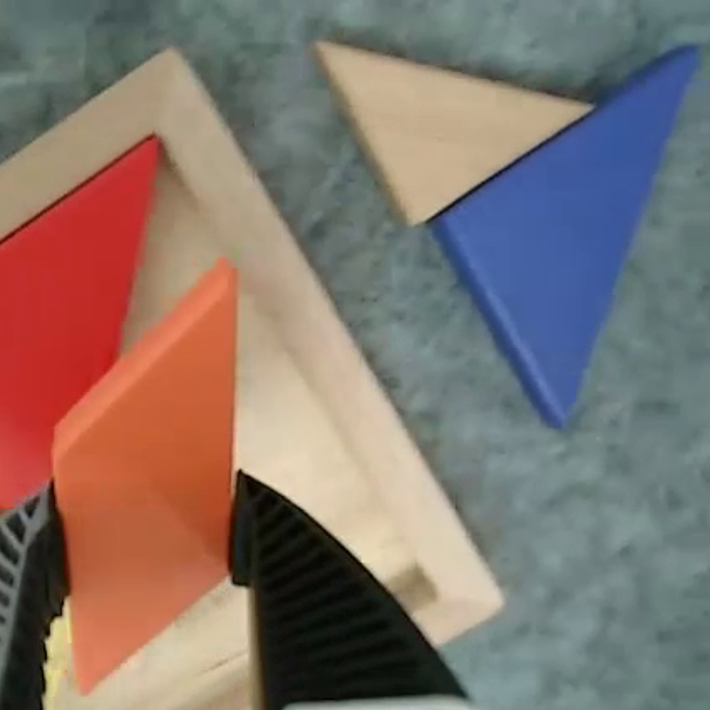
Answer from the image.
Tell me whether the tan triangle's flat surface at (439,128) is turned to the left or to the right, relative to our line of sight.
right
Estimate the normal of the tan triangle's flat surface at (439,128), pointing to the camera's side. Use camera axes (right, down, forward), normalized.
[0.28, 0.23, -0.93]
